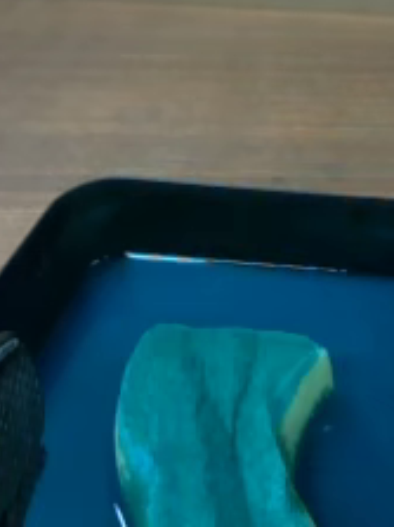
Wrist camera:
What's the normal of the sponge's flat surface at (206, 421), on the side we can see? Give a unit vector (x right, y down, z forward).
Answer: x=-0.13, y=-0.72, z=-0.68
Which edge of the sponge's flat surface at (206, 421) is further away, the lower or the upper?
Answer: Upper
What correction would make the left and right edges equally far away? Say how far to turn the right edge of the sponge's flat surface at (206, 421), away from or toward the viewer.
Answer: Turn it away from the viewer by 9 degrees
